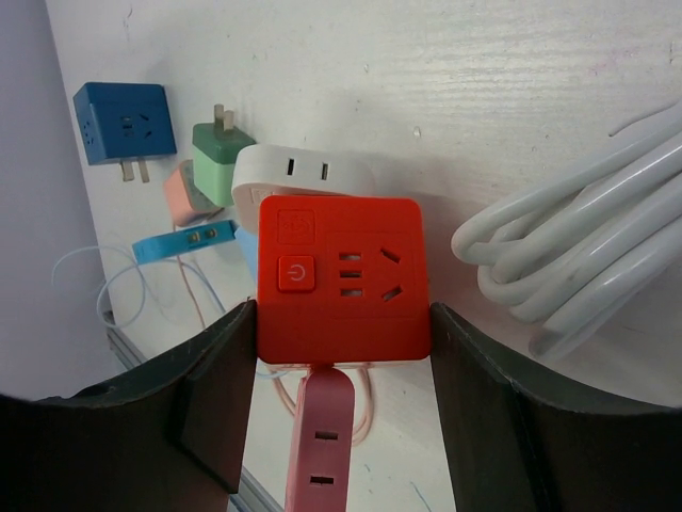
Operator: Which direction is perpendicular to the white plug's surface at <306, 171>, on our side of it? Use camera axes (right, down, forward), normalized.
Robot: x=0.07, y=-0.26, z=-0.96
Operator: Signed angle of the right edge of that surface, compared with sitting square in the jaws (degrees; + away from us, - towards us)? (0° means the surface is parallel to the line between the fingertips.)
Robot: 6
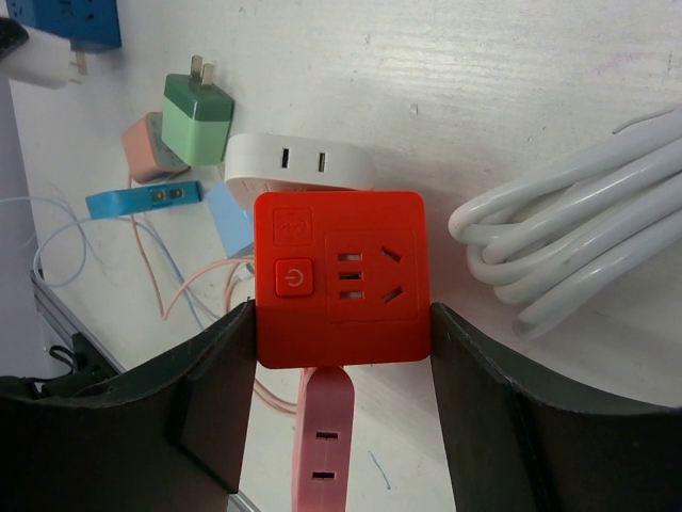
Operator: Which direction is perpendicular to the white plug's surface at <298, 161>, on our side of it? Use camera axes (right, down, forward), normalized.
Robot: x=0.04, y=-0.14, z=-0.99
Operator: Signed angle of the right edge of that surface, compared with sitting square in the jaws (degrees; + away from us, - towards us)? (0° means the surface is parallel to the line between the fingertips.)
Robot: 4
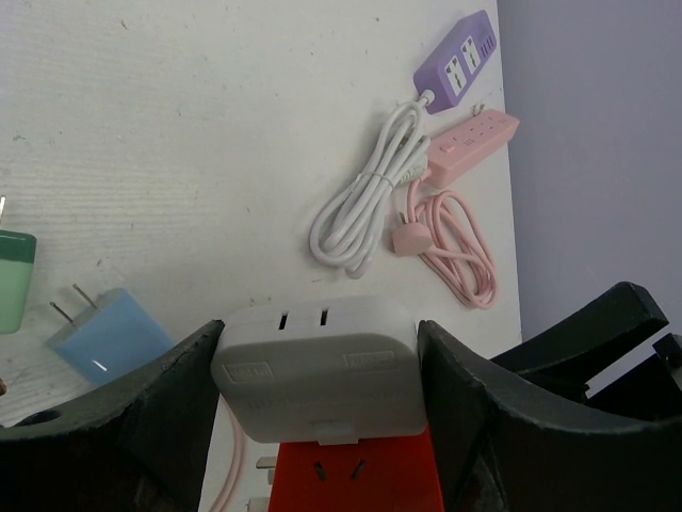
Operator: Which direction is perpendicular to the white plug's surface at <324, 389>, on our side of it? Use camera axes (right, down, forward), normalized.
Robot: x=-0.03, y=0.56, z=-0.83
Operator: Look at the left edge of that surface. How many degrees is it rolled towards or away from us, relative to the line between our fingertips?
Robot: away by 1°
